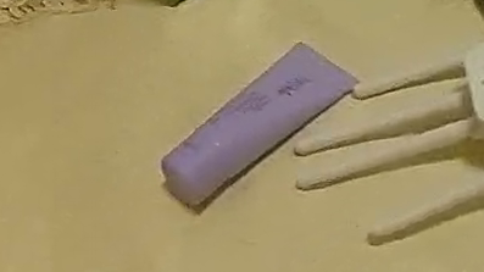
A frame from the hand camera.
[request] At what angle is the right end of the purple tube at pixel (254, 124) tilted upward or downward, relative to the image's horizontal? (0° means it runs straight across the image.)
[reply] 38° up
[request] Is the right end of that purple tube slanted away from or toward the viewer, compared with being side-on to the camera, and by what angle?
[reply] 25° away
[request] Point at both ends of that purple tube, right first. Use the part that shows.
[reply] (340, 58) and (169, 191)
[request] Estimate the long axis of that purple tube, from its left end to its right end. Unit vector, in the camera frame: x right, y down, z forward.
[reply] (0.73, -0.56, 0.39)
